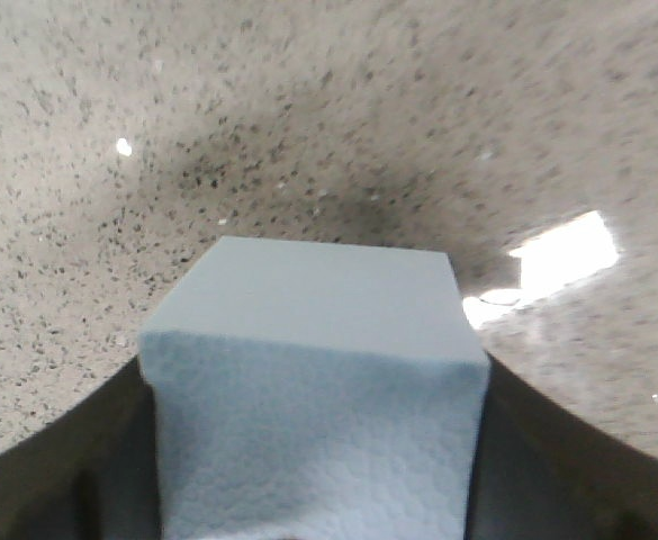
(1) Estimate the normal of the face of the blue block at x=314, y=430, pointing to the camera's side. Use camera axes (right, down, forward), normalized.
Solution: (-0.05, 0.27, -0.96)
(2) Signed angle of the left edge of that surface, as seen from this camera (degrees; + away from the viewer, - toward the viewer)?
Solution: 5
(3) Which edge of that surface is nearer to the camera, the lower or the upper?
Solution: upper
